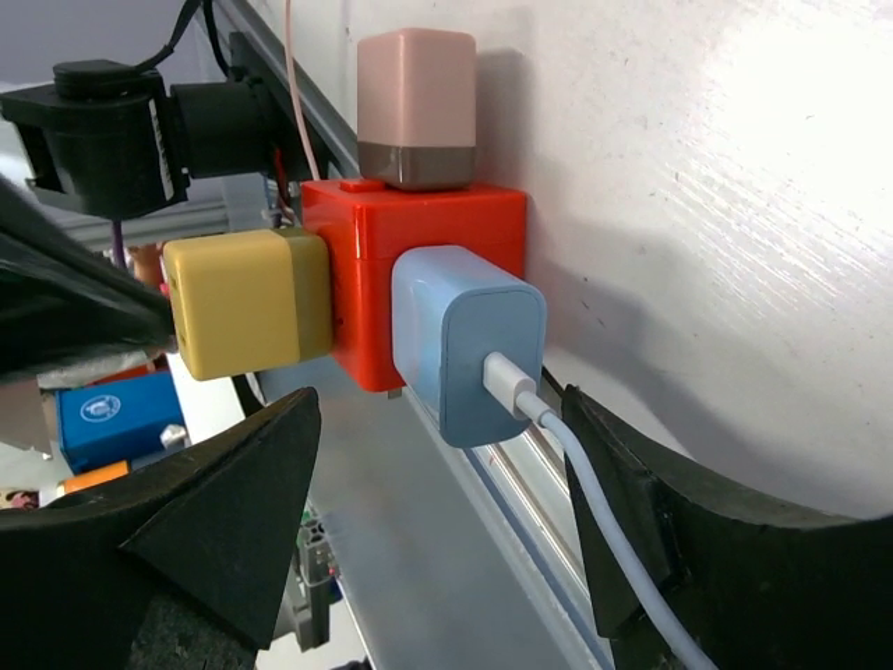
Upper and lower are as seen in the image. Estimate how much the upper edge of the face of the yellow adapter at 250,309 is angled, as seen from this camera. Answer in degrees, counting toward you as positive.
12
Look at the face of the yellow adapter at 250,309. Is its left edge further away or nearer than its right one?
Nearer.
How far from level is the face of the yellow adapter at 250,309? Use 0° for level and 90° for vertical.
89°.
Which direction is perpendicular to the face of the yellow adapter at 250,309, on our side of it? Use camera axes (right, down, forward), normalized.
(0.47, 0.24, -0.85)
